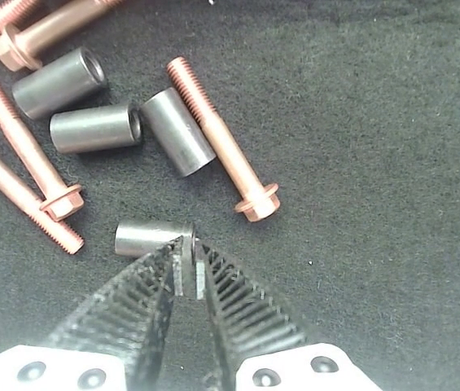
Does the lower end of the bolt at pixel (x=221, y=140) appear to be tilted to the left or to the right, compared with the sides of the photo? To the right
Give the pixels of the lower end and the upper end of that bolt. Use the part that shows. (x=267, y=216) and (x=173, y=60)
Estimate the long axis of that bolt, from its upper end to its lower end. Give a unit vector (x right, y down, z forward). [0.51, 0.86, 0.08]
